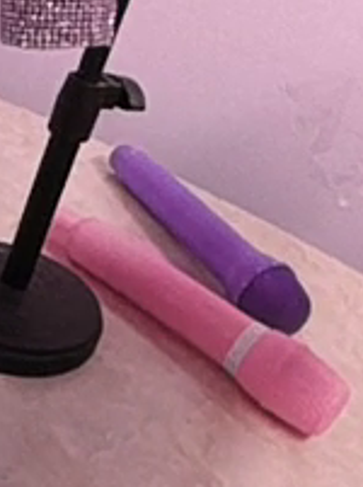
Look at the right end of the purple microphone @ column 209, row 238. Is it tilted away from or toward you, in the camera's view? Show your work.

Ends: right column 300, row 328; left column 114, row 151
Axis, left to right (right, down, forward): [0.48, 0.49, -0.72]
Result: toward

